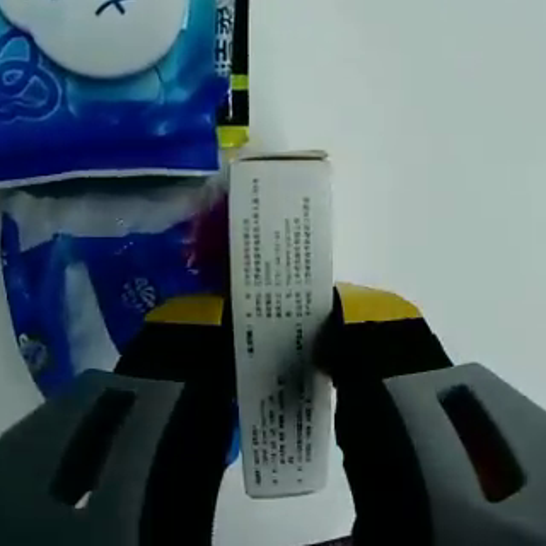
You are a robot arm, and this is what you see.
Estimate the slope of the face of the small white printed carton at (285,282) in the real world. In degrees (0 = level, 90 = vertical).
14 degrees.
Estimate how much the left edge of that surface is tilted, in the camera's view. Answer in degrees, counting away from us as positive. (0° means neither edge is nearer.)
-7
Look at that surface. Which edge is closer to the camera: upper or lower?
Upper.
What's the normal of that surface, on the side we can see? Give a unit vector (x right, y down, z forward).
x=0.09, y=0.20, z=-0.98
